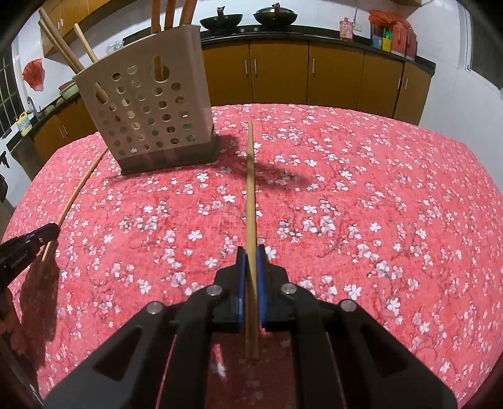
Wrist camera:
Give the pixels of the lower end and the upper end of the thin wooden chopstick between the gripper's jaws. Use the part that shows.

x=252, y=359 and x=249, y=120

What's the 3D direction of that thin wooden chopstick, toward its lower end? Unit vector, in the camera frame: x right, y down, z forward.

[0.01, 0.76, -0.65]

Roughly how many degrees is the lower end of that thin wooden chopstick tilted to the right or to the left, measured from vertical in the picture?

right by 1°

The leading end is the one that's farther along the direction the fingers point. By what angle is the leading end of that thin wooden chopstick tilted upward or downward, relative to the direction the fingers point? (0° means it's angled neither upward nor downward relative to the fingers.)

up by 35°

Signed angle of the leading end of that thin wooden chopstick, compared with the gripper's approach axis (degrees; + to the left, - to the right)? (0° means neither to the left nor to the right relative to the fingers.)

1

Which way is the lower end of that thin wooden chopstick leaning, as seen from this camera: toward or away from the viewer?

toward

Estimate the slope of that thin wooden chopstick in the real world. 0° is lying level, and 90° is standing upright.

1°

